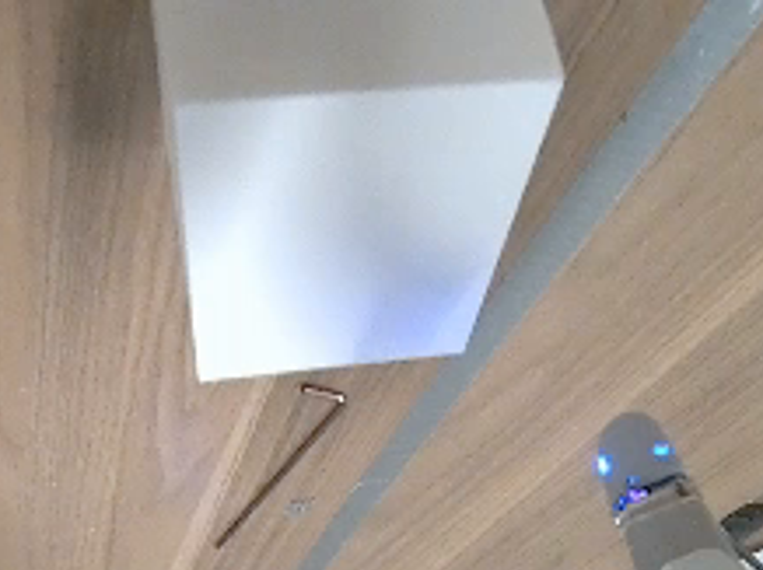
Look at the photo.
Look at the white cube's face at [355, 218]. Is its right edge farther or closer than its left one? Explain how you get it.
Normal (right, down, forward): (0.22, 0.73, -0.65)
Result: Farther
